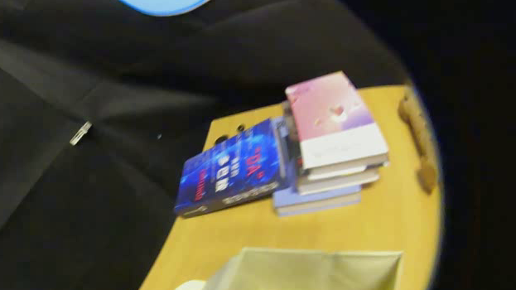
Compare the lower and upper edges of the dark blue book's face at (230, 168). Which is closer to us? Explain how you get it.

Normal (right, down, forward): (-0.54, -0.60, -0.59)
Result: The lower edge.

